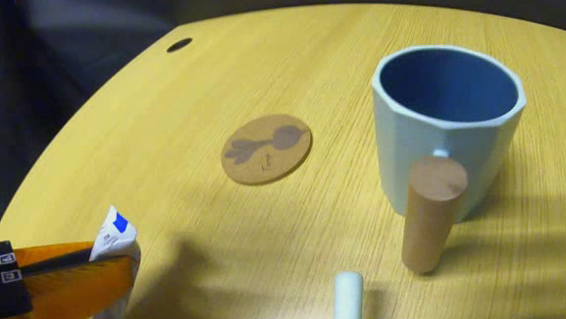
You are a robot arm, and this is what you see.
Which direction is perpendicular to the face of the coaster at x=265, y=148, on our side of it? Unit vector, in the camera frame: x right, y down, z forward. (-0.31, -0.63, -0.72)
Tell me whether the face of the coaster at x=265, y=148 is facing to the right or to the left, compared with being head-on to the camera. To the left.
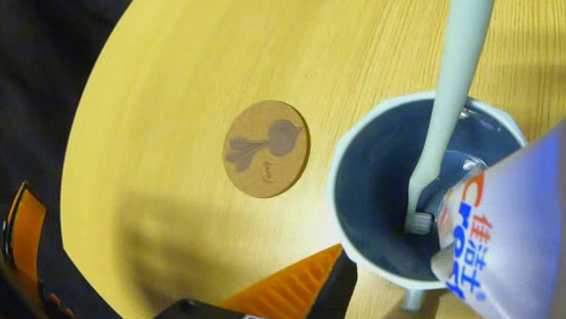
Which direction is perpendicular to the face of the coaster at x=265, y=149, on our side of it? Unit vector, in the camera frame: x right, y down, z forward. (-0.53, -0.16, -0.83)
